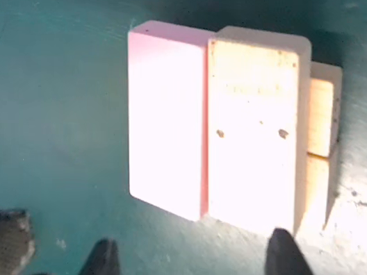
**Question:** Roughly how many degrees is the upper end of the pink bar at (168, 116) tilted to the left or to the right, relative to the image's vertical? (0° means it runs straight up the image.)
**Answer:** 2° right.

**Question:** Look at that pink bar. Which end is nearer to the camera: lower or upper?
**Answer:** Upper.

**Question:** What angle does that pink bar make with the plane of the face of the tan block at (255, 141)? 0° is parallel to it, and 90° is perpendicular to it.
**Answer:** 0°.

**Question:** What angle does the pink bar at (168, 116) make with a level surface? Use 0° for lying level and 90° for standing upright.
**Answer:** 0°.

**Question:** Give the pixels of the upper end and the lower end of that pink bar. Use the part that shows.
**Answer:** (171, 20) and (165, 221)

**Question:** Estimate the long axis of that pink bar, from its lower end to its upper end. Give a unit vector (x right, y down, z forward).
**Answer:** [0.03, -0.87, -0.49]

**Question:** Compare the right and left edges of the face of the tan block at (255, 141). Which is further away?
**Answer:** Left.

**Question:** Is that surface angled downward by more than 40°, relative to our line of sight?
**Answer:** No.

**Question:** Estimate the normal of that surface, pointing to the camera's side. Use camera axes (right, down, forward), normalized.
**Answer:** [-0.50, 0.41, -0.76]

